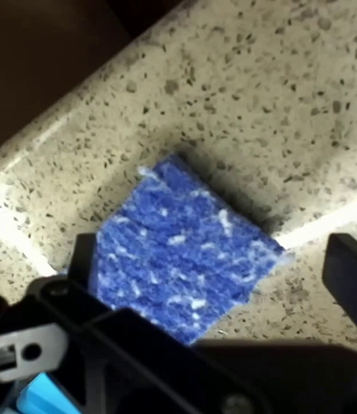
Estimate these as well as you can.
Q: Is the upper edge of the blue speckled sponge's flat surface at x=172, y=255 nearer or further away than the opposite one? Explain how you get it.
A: Normal (right, down, forward): [-0.12, 0.37, -0.92]
Result: Nearer
